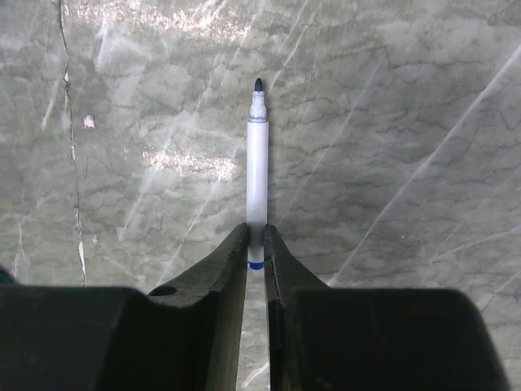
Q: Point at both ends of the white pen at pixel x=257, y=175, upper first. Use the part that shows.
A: x=258, y=78 and x=256, y=269
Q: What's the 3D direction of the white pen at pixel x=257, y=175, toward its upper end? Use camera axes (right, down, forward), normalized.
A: [0.01, -0.94, -0.35]
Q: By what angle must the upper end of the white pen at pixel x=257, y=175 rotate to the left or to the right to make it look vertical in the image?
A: Turn it to the left by 1 degree.
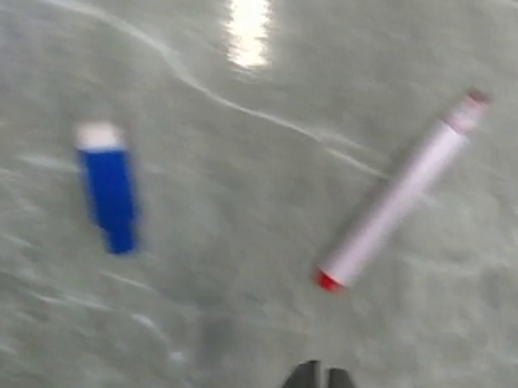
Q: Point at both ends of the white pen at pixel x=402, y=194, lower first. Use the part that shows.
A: x=324, y=288 and x=484, y=93
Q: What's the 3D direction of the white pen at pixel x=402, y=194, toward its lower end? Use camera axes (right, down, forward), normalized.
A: [-0.62, 0.78, 0.06]
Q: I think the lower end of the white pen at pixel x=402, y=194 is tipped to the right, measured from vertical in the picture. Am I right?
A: No.
